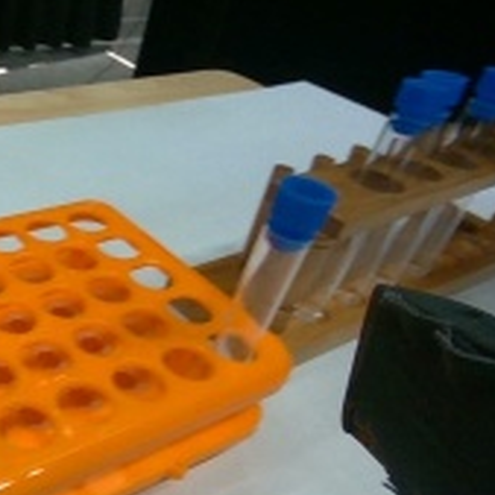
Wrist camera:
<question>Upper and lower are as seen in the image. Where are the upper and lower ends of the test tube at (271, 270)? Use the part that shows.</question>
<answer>(312, 178) and (233, 359)</answer>
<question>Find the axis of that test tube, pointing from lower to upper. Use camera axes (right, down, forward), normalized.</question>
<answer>(0.27, -0.76, -0.59)</answer>
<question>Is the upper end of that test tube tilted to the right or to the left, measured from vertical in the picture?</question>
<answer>To the right</answer>
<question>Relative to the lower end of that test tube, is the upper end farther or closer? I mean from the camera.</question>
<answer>Closer</answer>
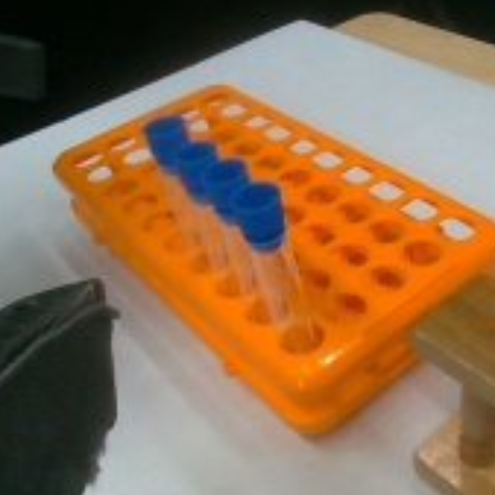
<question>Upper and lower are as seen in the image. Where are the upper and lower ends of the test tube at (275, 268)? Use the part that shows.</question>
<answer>(250, 182) and (300, 353)</answer>
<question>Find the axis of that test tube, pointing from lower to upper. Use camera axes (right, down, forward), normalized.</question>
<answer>(-0.24, -0.75, -0.62)</answer>
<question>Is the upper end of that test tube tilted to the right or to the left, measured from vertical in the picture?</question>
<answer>To the left</answer>
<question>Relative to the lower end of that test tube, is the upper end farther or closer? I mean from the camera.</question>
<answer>Closer</answer>
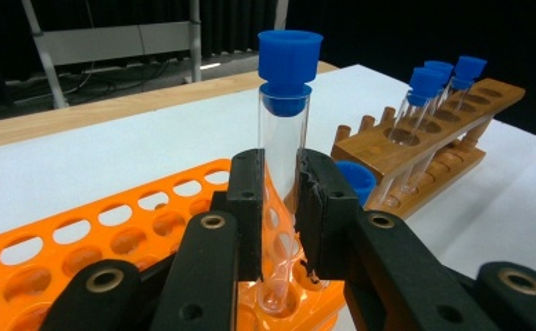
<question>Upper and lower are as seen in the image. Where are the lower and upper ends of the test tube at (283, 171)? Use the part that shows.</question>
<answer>(275, 314) and (290, 30)</answer>
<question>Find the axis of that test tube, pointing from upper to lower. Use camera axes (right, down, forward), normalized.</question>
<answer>(-0.02, 0.86, 0.50)</answer>
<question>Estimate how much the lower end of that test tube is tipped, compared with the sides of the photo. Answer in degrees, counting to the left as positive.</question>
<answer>3</answer>
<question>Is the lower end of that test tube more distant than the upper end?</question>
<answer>Yes</answer>
